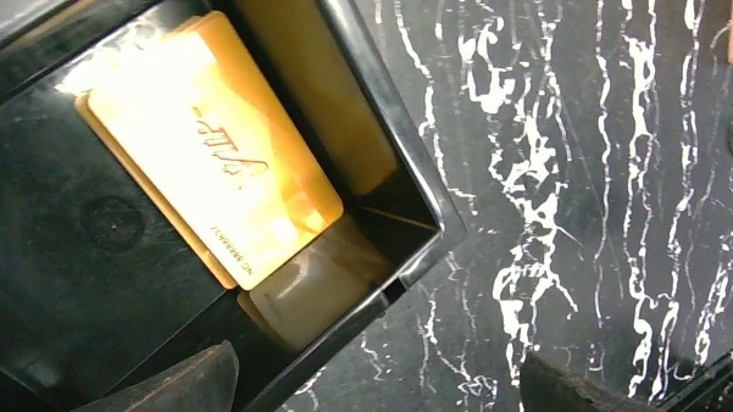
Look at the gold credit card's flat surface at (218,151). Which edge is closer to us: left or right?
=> Left.
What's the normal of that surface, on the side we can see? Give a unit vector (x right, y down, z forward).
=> (0.48, 0.09, -0.87)
